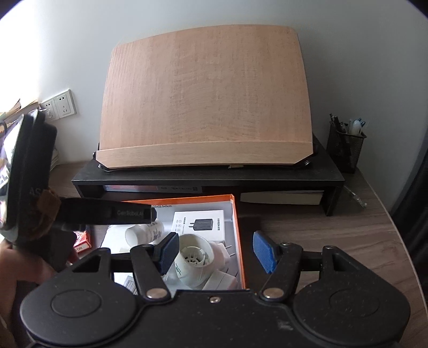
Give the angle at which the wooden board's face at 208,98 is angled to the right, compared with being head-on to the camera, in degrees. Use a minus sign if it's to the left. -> -11
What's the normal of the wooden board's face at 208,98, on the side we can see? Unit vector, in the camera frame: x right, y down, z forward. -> [-0.15, 0.01, -0.99]
